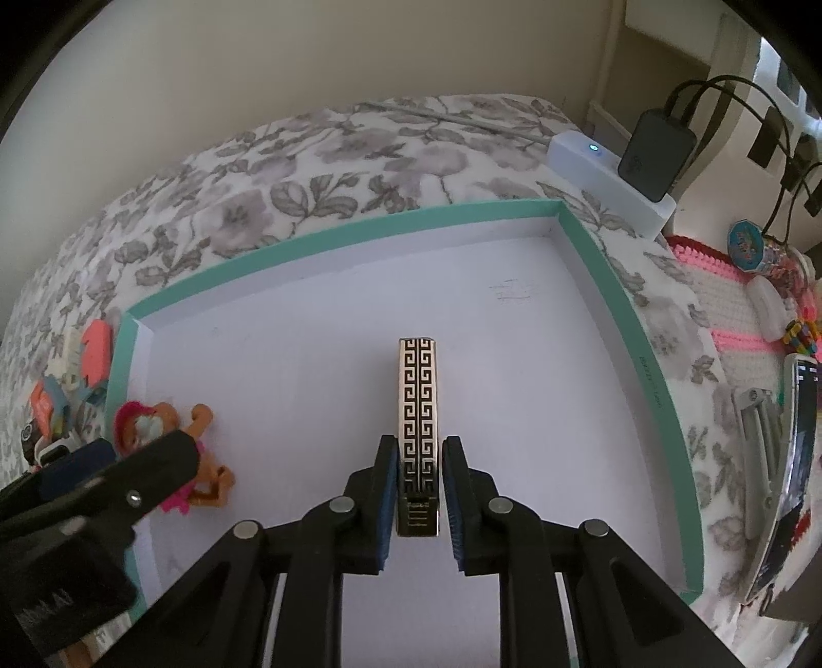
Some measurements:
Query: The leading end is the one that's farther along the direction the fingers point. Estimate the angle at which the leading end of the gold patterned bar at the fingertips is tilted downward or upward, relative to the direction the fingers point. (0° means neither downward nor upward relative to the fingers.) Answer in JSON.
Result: {"direction": "up", "degrees": 54}
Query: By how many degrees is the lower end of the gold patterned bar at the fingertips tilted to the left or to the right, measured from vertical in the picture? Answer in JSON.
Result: {"direction": "right", "degrees": 1}
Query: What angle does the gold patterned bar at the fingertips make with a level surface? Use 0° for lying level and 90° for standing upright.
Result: 2 deg
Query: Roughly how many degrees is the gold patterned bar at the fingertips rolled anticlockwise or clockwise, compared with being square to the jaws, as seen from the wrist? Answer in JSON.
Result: {"direction": "anticlockwise", "degrees": 2}
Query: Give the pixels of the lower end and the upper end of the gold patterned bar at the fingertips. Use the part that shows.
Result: 420,536 and 415,337
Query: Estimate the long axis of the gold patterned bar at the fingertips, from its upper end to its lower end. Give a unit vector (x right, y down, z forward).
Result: x=0.01, y=0.90, z=-0.44
